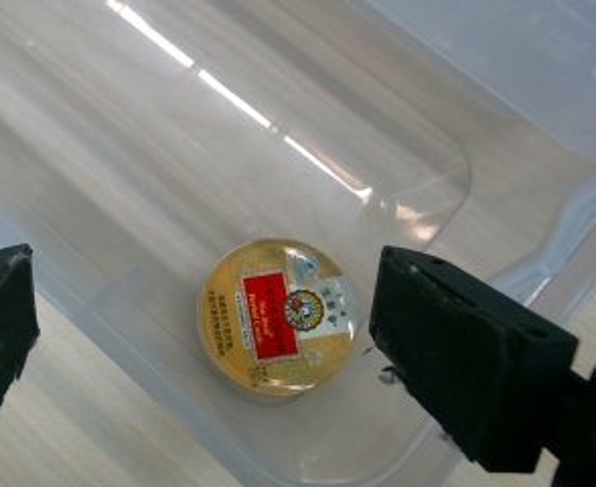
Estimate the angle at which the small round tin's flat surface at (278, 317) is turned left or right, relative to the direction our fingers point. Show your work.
Normal (right, down, forward): (0.22, -0.12, -0.97)
Fingers: (-0.28, -0.31, 0.91)
Result: Left by 5 degrees
